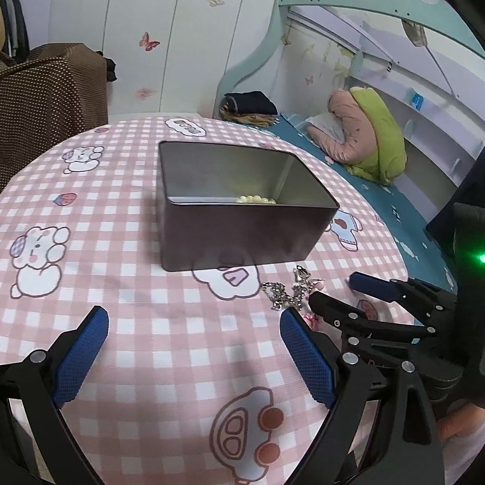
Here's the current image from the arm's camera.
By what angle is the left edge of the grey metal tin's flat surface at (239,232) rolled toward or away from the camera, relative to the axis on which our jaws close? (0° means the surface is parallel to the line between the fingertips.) toward by 9 degrees
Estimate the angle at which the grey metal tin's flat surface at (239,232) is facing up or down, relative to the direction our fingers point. down by 34 degrees
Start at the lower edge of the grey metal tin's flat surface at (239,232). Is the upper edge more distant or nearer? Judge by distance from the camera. nearer
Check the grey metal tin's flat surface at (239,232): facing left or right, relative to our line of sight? right
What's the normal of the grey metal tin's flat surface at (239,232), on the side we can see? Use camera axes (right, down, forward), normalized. (0.29, 0.75, -0.60)
